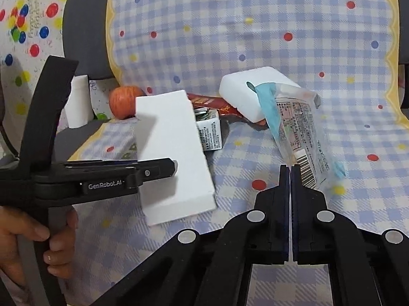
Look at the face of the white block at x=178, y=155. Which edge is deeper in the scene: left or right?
Left.
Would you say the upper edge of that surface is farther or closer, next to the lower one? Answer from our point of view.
Farther.
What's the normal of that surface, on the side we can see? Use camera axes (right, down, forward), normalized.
(-0.14, -0.46, -0.87)
